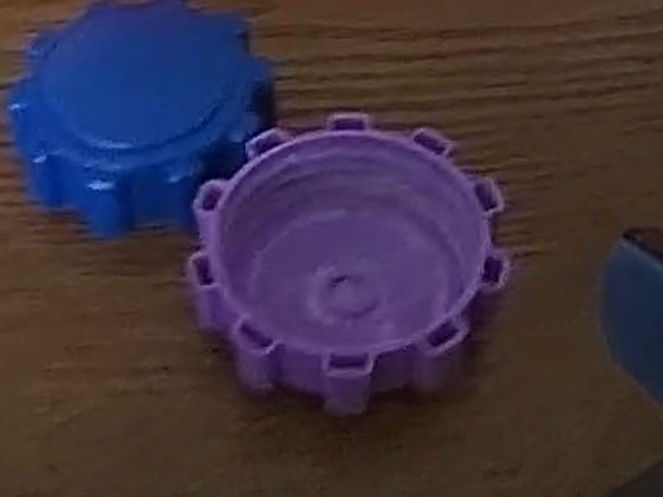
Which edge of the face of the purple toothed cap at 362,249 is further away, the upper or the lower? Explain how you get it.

Normal (right, down, forward): [-0.08, -0.47, -0.88]
Result: Upper

